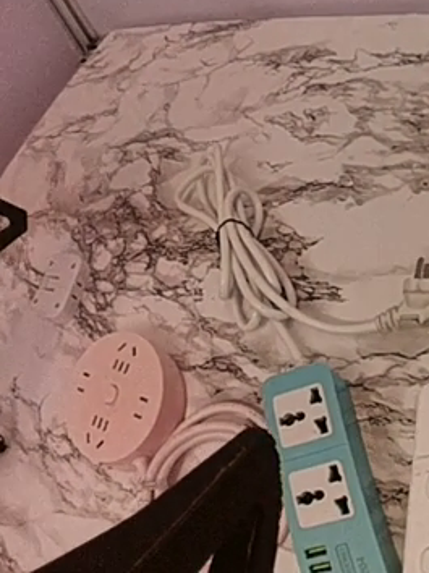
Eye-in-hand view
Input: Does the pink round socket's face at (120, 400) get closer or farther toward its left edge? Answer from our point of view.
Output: farther
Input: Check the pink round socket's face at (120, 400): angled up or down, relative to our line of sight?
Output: up
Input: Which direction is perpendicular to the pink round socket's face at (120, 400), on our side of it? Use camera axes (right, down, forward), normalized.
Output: x=-0.50, y=-0.46, z=-0.74
